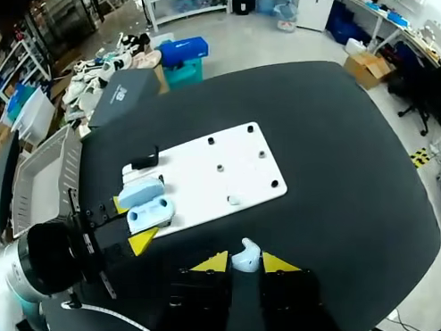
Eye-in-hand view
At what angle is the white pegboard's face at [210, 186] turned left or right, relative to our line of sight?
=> Left by 10 degrees
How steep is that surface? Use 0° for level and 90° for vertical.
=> 0 degrees
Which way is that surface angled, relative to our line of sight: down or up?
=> Up
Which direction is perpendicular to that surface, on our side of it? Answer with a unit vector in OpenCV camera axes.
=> (-0.11, -0.40, -0.91)
